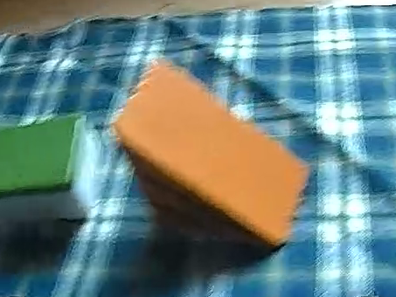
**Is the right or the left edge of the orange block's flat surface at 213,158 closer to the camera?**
left

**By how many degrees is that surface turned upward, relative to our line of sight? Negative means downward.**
23

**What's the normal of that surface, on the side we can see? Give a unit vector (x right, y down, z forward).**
x=0.50, y=-0.35, z=-0.79

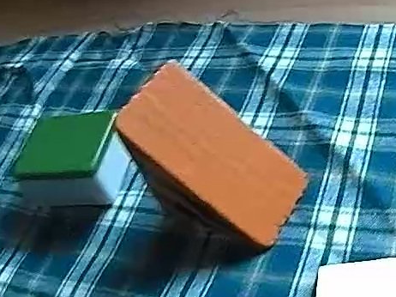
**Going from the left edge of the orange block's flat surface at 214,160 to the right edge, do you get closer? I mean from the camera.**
nope

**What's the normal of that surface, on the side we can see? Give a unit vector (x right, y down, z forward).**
x=0.32, y=-0.33, z=-0.89

